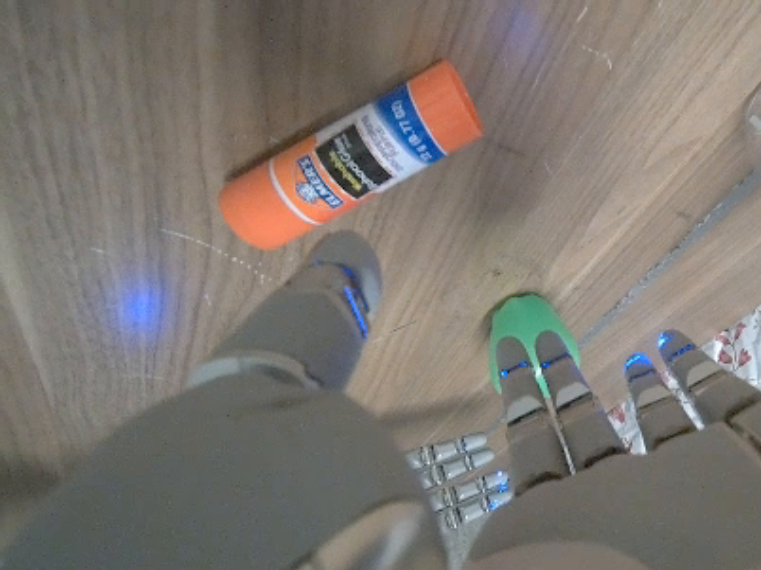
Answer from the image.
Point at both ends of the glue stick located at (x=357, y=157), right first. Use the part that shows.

(x=466, y=93) and (x=233, y=229)

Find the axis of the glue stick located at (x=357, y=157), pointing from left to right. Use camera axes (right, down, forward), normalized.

[0.77, -0.43, -0.48]

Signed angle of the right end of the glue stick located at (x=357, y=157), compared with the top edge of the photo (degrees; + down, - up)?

-30

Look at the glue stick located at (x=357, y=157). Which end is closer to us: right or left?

right

